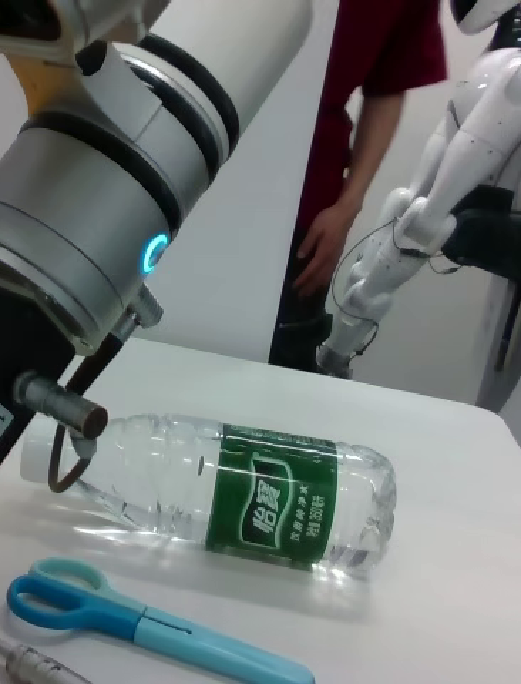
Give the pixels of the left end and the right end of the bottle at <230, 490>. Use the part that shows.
<80, 455> and <392, 527>
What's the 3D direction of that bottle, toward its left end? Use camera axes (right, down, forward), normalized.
[-0.98, -0.20, -0.01]
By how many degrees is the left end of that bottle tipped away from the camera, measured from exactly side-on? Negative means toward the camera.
-1
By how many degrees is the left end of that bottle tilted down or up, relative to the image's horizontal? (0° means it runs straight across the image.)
Up by 13°
